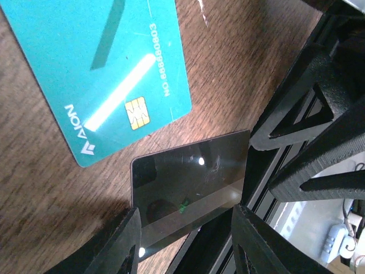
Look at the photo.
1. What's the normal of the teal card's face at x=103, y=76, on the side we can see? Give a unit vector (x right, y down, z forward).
[0.66, 0.25, -0.71]
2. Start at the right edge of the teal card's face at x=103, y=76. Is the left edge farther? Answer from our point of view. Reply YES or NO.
NO
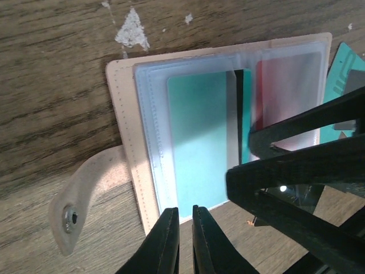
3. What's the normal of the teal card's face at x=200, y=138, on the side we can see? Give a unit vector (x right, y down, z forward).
[0.38, 0.26, -0.89]
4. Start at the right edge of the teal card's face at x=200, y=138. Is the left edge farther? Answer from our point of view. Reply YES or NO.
NO
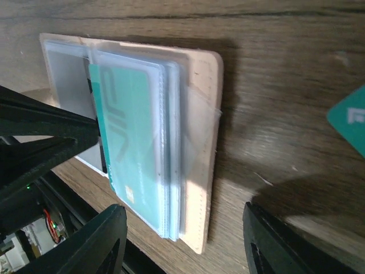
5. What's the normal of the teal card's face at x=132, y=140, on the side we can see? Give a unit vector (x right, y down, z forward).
[-0.69, 0.31, -0.65]
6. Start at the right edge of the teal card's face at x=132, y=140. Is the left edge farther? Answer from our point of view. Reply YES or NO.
YES
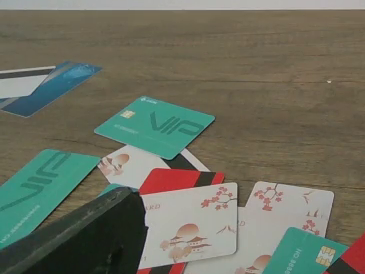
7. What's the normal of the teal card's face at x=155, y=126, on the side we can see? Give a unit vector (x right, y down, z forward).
[-0.24, -0.75, -0.61]
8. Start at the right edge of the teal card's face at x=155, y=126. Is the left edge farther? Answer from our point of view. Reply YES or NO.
YES
